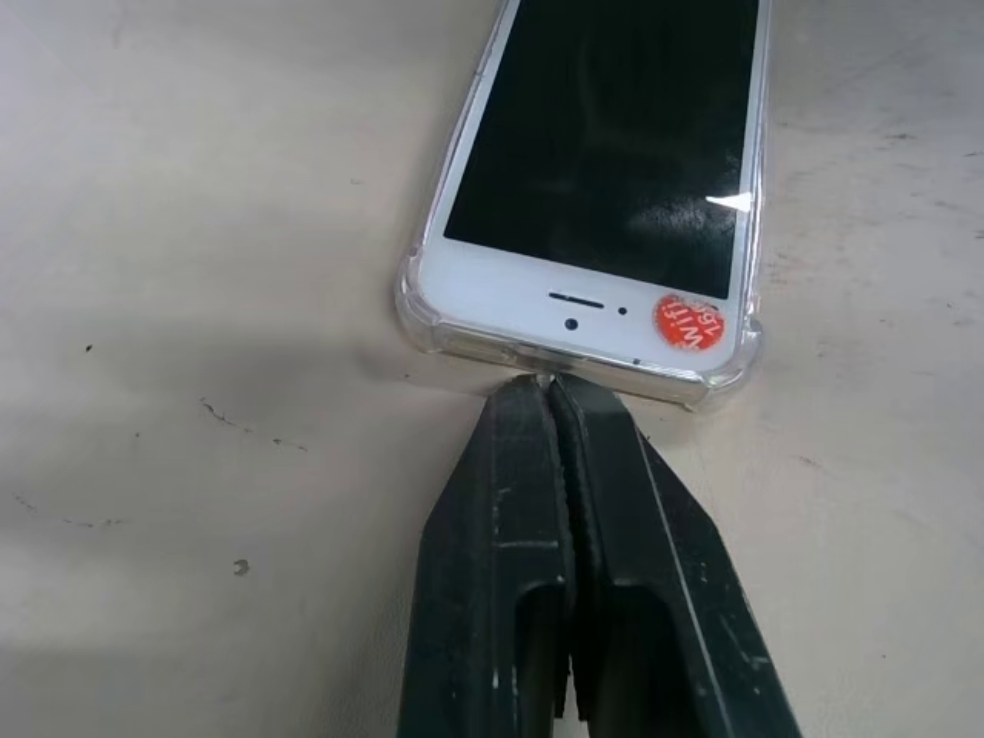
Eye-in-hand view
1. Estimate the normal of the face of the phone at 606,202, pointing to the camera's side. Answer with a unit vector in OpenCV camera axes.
(0.04, -0.39, -0.92)
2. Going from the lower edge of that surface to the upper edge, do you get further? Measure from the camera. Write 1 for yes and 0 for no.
1
